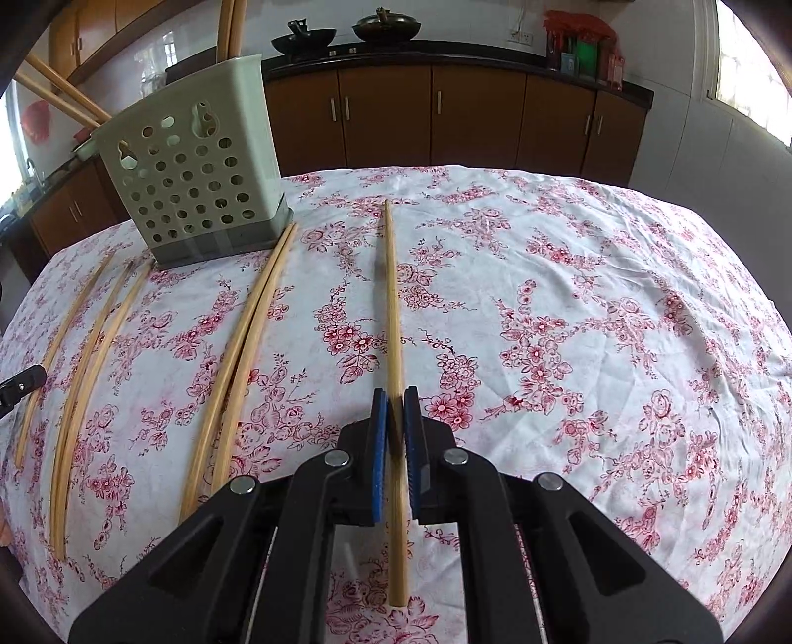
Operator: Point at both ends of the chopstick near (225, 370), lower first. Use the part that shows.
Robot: (187, 524) and (291, 223)
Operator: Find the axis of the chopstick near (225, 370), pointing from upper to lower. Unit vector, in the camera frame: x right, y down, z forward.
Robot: [-0.03, 0.77, -0.64]
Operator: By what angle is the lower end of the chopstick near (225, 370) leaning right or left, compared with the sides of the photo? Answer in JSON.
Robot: {"direction": "left", "degrees": 19}
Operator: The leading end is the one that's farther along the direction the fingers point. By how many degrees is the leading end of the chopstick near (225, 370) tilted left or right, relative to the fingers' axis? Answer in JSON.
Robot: {"direction": "right", "degrees": 2}
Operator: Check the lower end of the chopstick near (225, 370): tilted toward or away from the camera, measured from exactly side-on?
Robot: toward
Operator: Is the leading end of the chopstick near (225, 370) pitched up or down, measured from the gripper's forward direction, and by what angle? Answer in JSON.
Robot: {"direction": "up", "degrees": 35}
